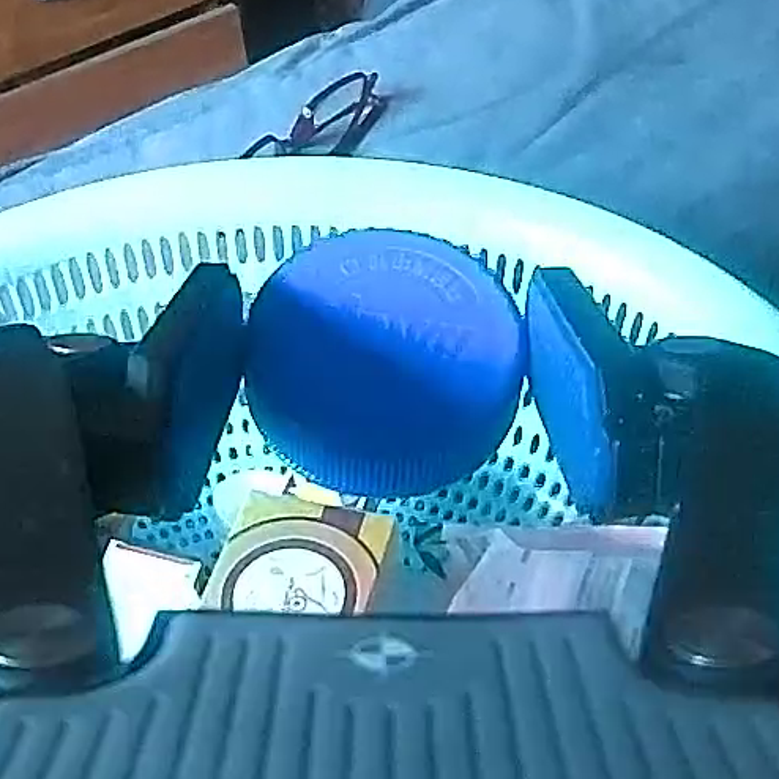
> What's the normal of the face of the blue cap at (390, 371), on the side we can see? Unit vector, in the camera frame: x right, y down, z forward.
[-0.09, -0.04, -0.99]
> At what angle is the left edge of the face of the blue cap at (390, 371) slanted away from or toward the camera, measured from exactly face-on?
away by 5°
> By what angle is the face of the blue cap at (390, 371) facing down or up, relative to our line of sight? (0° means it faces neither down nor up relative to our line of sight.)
up by 3°
